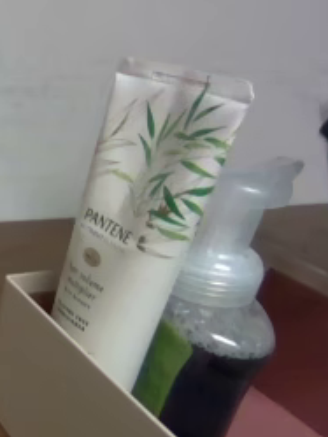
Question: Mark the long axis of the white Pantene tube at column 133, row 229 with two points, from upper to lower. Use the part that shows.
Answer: column 184, row 60 and column 88, row 378

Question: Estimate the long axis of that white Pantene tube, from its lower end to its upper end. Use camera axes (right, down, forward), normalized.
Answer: x=0.23, y=-0.96, z=-0.17

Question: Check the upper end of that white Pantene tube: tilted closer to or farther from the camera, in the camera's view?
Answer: Closer to the camera.

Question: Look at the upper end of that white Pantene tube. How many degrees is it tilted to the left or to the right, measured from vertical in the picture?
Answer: To the right by 17 deg.

